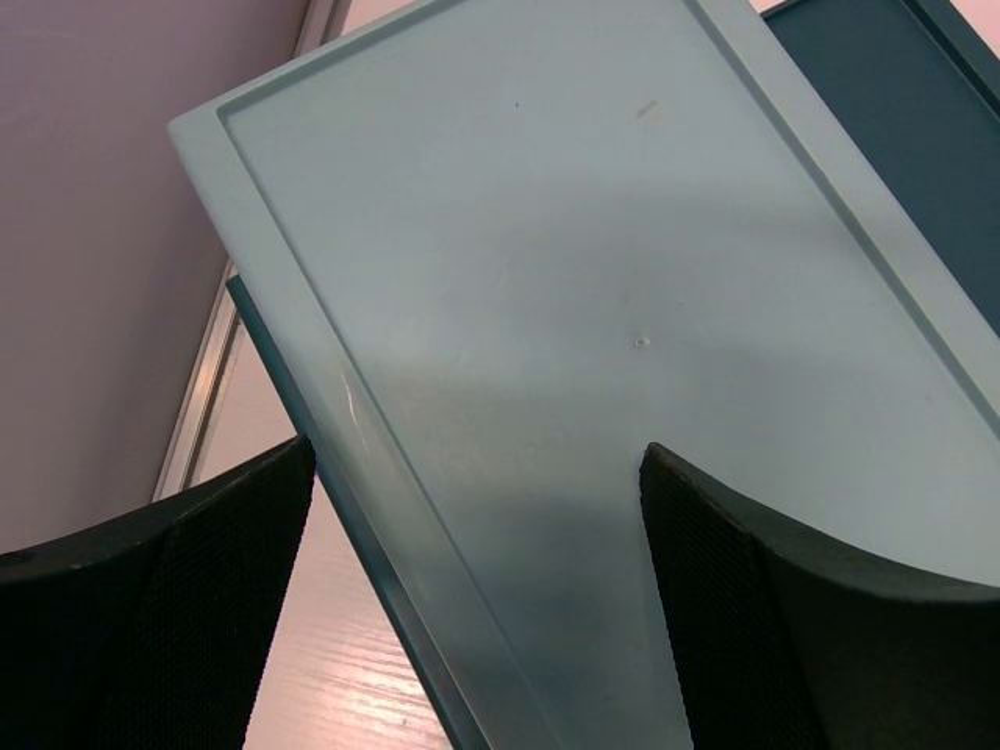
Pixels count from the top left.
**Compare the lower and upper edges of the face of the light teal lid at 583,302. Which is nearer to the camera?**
the lower edge

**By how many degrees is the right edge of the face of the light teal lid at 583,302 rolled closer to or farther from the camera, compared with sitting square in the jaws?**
1 deg farther from the camera

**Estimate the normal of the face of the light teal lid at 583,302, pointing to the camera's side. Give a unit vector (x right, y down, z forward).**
x=0.01, y=-0.24, z=-0.97

